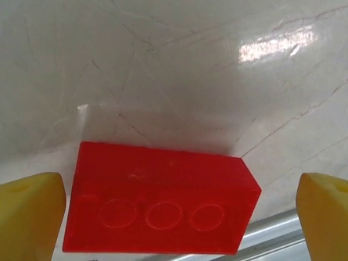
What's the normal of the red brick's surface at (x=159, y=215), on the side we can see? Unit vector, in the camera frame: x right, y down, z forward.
(0.19, 0.46, -0.87)

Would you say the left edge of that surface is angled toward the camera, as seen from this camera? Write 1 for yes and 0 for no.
1

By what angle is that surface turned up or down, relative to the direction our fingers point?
8° up

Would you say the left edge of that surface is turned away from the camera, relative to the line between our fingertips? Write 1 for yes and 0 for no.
0

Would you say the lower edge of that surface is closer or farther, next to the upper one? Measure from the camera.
Farther

